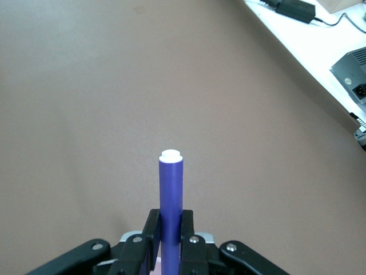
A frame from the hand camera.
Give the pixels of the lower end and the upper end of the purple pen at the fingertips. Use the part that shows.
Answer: (x=170, y=274) and (x=171, y=149)
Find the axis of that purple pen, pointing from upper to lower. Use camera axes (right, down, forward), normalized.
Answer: (-0.01, 0.99, 0.16)
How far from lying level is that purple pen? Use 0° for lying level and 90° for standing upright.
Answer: 34 degrees
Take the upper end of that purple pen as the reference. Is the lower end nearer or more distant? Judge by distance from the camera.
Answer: more distant
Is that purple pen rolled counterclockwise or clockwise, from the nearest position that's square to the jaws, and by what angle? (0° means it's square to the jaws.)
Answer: clockwise by 2 degrees
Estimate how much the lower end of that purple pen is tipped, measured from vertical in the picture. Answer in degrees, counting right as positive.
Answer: 0
